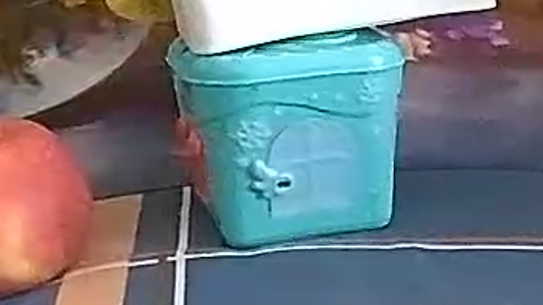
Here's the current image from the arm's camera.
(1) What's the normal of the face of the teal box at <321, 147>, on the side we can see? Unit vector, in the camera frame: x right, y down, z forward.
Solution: x=0.25, y=0.34, z=-0.91
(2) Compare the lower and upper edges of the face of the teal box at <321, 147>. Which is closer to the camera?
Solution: upper
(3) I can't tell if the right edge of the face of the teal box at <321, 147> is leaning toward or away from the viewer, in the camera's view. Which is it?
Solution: away
